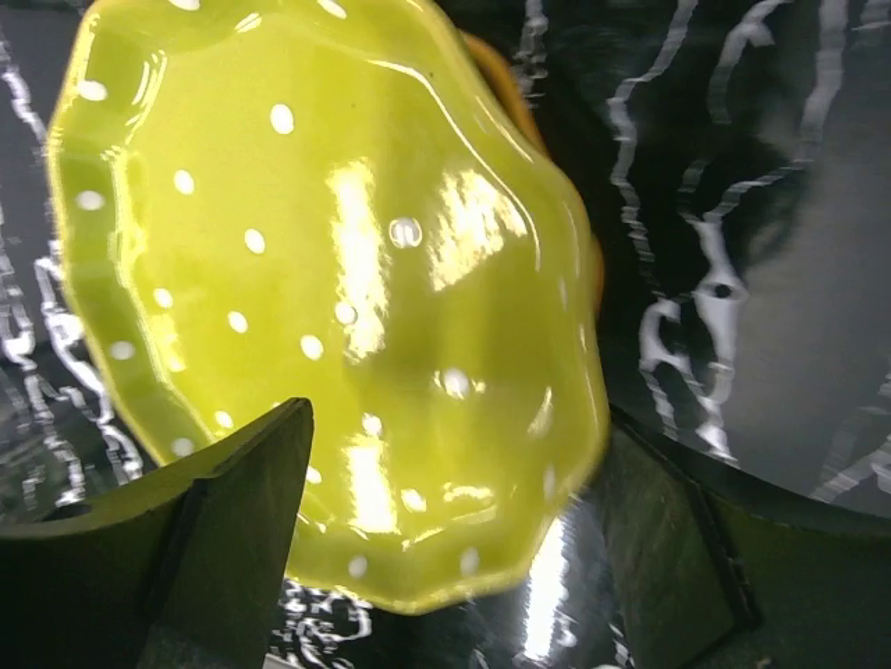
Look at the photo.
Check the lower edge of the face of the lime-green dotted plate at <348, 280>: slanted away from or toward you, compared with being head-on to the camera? away
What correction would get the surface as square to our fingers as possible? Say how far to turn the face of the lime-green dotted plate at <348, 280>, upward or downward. turn it down by 27°
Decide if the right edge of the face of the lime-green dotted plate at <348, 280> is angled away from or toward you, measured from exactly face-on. toward
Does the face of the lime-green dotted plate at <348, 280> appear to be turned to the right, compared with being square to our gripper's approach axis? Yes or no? no
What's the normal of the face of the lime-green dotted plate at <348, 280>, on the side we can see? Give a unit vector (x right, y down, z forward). x=-0.46, y=0.33, z=-0.82
